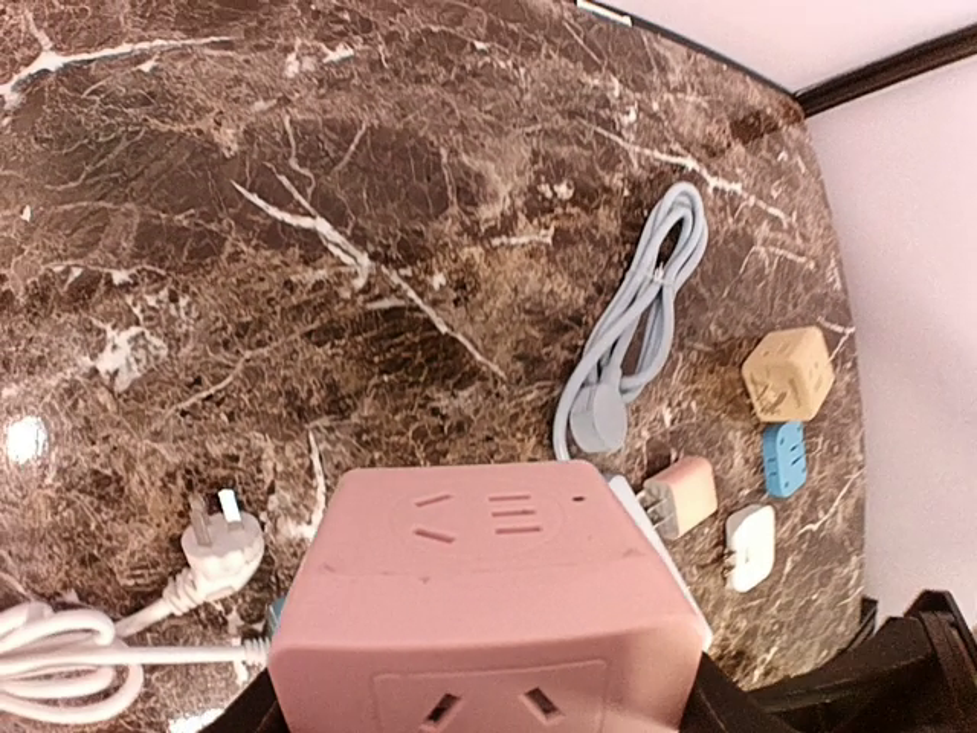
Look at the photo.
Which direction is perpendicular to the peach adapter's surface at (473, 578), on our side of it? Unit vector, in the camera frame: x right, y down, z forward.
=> (-0.01, -0.98, -0.21)
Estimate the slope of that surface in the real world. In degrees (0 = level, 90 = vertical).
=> 75 degrees.
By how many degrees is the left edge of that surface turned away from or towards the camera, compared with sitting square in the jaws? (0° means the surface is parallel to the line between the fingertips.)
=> 0 degrees.
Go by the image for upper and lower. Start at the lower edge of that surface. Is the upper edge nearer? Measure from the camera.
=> No.
